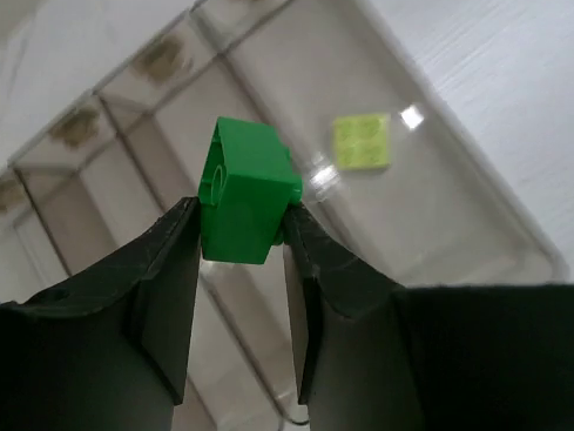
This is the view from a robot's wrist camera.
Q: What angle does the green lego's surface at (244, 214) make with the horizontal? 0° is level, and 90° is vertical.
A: 44°
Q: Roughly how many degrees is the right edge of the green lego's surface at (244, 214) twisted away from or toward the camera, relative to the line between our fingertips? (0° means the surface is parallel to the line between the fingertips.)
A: 6° away
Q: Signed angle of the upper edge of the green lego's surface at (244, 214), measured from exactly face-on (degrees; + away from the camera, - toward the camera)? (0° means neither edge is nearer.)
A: -41
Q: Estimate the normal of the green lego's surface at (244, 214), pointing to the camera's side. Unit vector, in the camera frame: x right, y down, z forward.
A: x=0.16, y=0.65, z=-0.74
